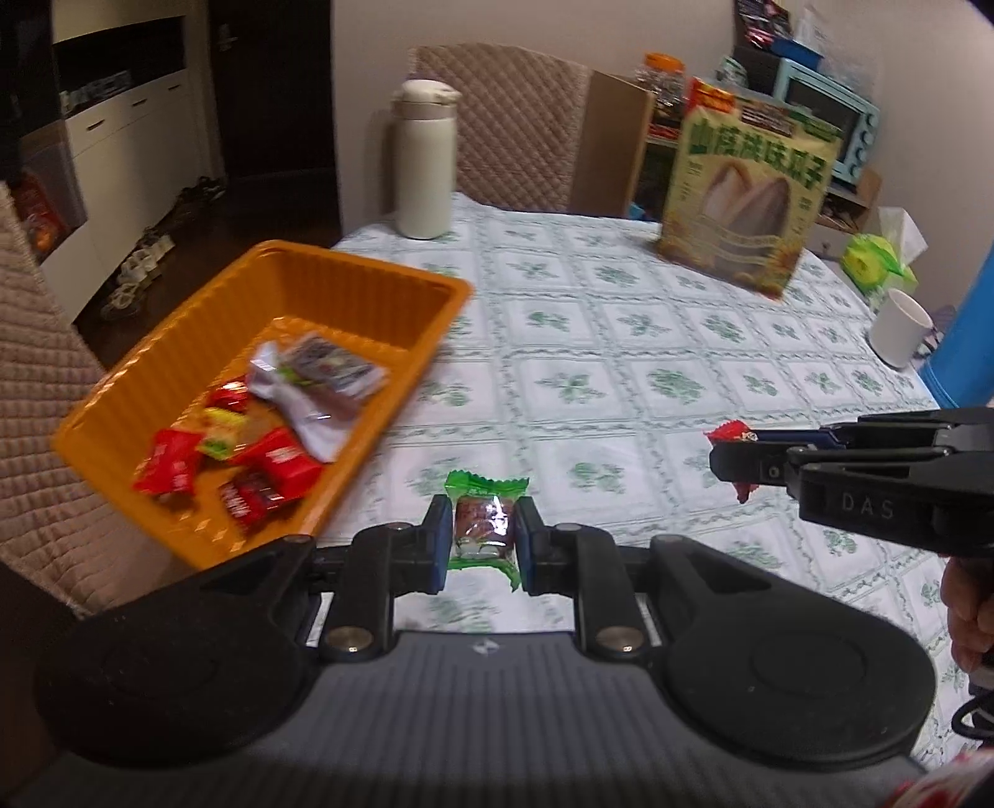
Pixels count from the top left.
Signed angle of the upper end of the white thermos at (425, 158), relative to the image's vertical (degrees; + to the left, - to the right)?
0
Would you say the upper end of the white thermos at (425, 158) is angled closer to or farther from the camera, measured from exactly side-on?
closer
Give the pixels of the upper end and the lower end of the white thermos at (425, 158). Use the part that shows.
(426, 79) and (425, 239)
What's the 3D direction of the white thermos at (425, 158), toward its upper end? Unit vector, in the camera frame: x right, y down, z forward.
[0.08, -0.68, -0.73]
